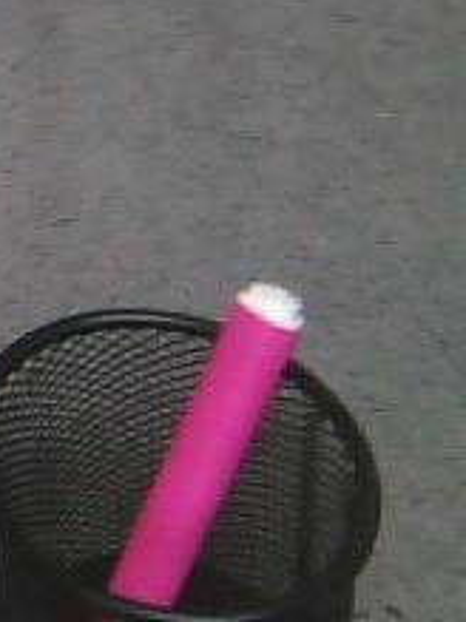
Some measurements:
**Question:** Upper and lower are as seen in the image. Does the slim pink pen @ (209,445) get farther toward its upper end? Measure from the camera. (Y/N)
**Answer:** N

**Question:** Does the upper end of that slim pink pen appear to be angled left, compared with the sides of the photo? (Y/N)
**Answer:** N

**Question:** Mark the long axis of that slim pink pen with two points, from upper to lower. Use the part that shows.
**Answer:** (278,286) and (138,609)

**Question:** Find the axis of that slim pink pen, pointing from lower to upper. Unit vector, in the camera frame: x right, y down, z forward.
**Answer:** (0.41, -0.89, -0.18)

